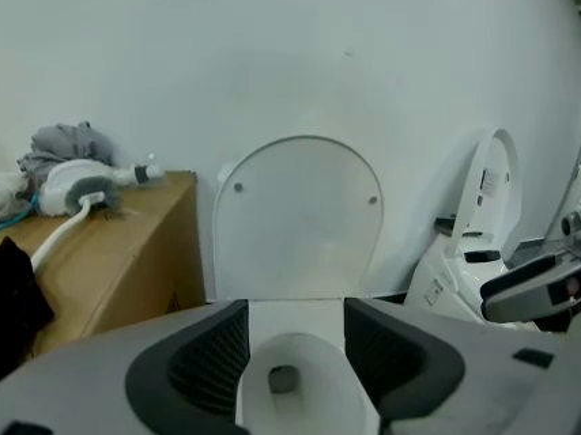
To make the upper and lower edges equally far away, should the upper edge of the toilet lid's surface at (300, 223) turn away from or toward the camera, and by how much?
Turn it 26 degrees away from the camera
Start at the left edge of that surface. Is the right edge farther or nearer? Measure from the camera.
Farther
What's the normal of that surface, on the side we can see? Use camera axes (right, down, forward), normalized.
x=0.16, y=0.41, z=-0.90
